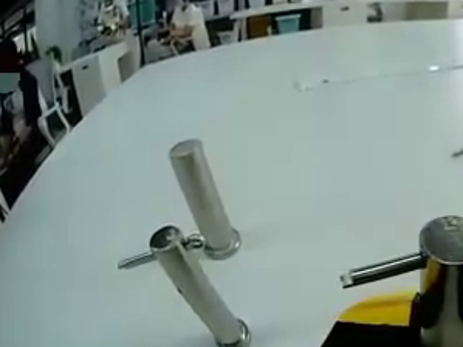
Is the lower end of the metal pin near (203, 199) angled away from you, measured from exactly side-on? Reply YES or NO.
YES
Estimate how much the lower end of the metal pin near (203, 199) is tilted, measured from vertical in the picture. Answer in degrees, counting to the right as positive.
23
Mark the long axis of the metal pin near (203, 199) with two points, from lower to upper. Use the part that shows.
(229, 255) and (181, 141)
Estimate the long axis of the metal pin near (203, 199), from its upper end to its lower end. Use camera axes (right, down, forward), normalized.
x=0.30, y=0.84, z=0.45
